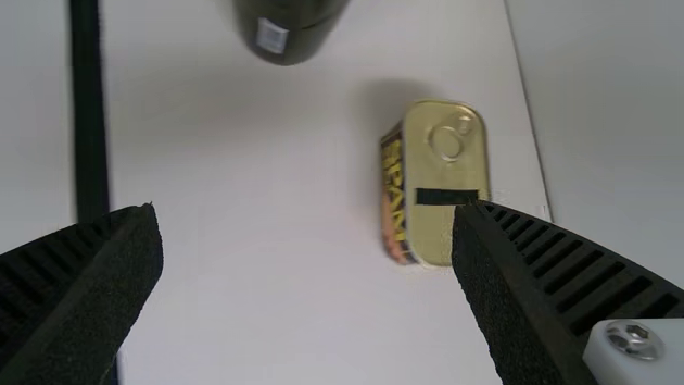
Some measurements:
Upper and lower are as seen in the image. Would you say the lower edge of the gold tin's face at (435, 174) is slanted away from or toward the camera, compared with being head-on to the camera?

Toward.

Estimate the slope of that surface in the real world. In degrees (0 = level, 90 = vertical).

2 deg.

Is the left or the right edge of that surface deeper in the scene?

Right.

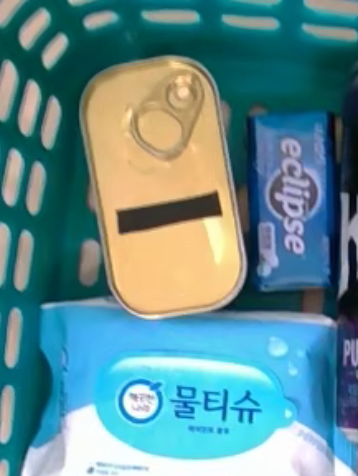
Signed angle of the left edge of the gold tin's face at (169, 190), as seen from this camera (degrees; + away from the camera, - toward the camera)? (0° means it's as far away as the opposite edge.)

8

